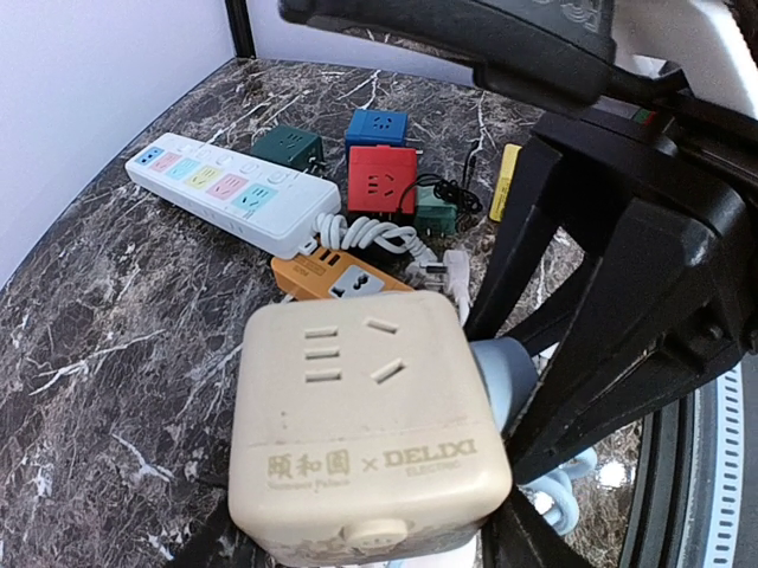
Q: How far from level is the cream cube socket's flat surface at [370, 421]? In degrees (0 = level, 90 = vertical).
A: 13°
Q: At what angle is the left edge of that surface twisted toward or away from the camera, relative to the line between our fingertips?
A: Toward by 1°
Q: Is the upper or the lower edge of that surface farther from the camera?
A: Upper
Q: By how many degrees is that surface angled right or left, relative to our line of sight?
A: 0°
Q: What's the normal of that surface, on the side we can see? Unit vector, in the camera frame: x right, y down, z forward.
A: [0.01, -0.73, -0.68]
